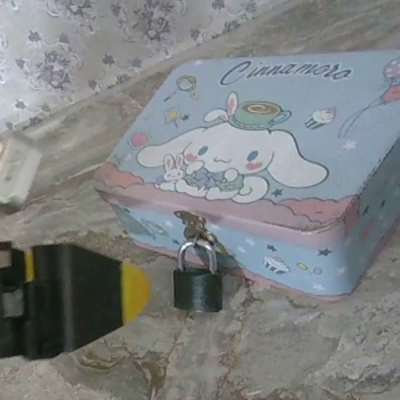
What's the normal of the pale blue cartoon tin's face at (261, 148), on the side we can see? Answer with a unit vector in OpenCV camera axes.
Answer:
(-0.31, -0.64, -0.71)
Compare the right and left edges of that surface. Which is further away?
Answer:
Left
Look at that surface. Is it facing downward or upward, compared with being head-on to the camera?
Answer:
Up
